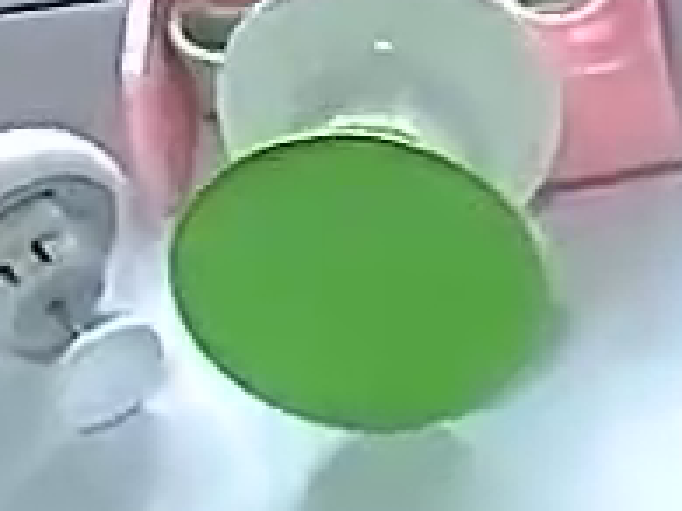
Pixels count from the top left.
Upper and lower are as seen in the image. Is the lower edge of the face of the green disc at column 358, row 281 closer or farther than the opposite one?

Farther.

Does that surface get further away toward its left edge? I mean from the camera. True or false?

True.

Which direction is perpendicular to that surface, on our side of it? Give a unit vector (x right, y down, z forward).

[-0.19, 0.56, -0.80]

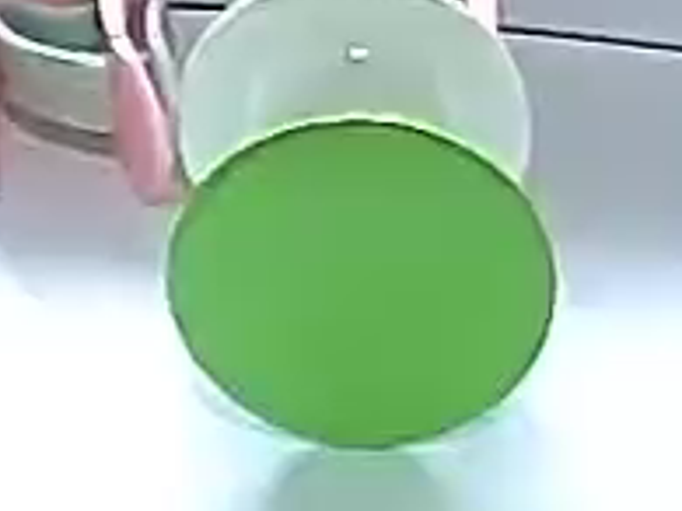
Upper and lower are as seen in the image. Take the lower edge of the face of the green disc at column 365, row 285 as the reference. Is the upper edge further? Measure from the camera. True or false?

False.

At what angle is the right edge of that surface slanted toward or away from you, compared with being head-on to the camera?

1 degree toward.

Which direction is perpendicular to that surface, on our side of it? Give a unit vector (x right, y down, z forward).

[-0.02, 0.52, -0.85]

